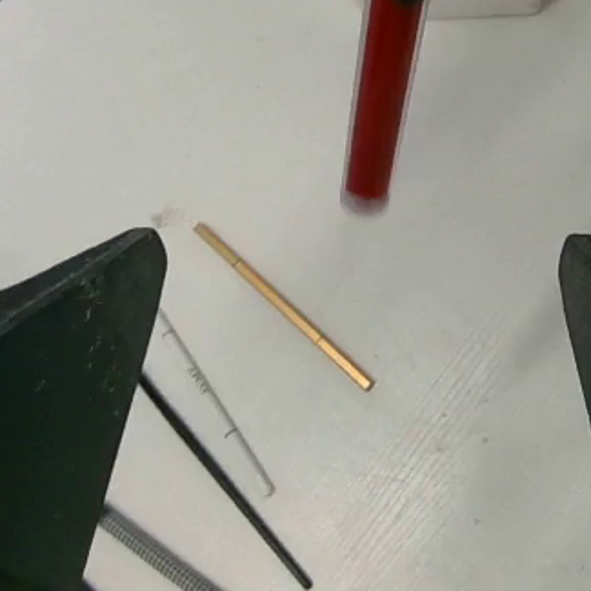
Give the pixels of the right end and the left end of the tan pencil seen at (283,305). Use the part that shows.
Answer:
(371,386) and (196,224)
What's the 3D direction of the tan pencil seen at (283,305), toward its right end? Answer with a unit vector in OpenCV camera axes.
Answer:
x=0.69, y=0.62, z=-0.38
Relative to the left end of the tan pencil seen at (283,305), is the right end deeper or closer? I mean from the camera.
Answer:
closer
